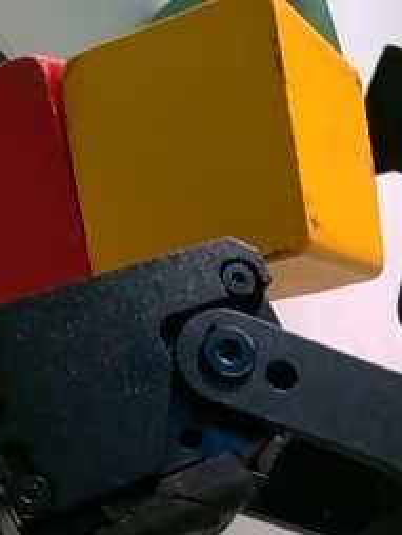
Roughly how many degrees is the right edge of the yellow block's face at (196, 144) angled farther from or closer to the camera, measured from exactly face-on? 29 degrees closer to the camera
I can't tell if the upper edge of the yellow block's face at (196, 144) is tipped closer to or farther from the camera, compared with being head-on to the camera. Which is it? farther from the camera
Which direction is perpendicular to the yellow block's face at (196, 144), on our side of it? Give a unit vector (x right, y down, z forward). x=-0.47, y=-0.09, z=-0.88
